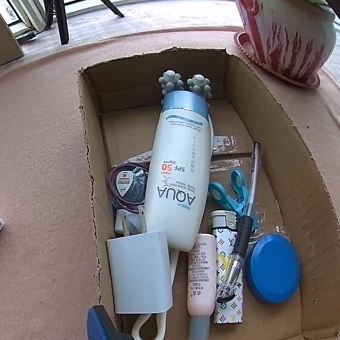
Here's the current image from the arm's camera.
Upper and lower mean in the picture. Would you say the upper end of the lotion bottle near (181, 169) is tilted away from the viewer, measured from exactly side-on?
yes
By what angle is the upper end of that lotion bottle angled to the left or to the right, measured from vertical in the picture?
to the right by 6°
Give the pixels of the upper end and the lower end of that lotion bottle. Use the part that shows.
(184, 90) and (168, 248)
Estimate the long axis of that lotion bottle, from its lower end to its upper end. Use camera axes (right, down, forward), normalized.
x=0.14, y=-0.83, z=0.54
